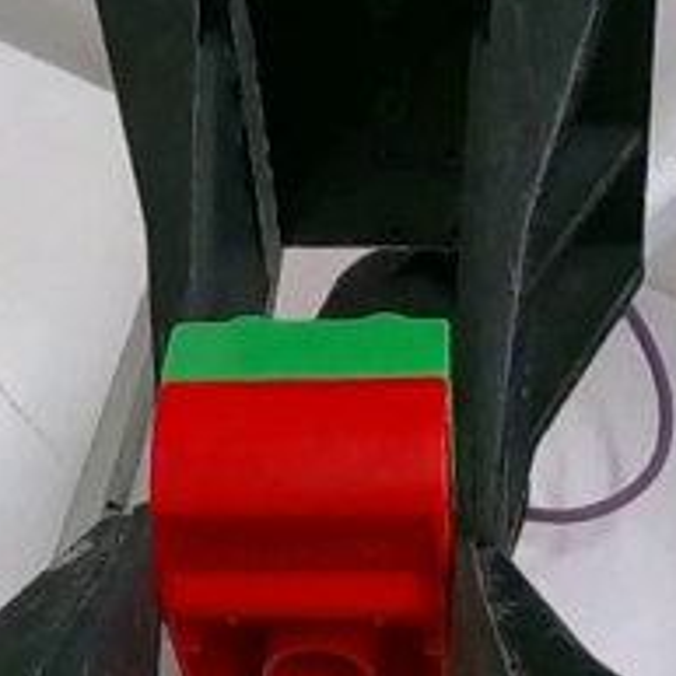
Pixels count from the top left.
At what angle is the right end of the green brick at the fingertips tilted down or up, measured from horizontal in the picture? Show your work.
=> Ends: right [449, 345]; left [161, 353]
Result: 2° up.
